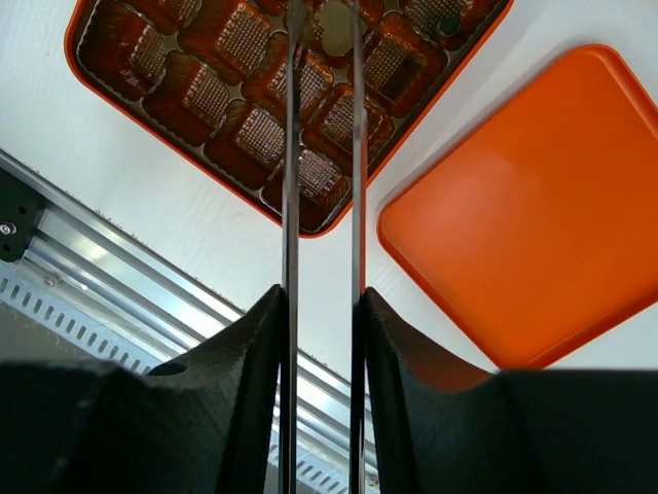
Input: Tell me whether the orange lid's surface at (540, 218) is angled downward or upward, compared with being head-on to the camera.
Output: down
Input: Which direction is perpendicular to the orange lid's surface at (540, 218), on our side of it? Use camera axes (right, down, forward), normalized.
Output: (-0.10, 0.39, -0.91)
